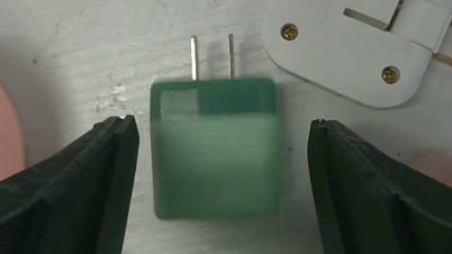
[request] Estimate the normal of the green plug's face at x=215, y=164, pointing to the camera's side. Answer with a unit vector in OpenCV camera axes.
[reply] (-0.10, 0.13, -0.99)
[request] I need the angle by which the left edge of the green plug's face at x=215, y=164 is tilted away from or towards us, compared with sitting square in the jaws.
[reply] Away by 6 degrees.
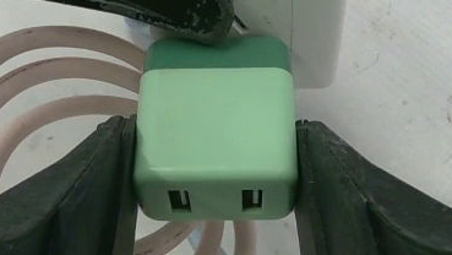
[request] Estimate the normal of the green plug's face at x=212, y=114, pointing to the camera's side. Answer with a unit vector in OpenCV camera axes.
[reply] (-0.01, -0.46, -0.89)
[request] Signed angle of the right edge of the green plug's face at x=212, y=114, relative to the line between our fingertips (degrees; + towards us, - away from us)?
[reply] 1
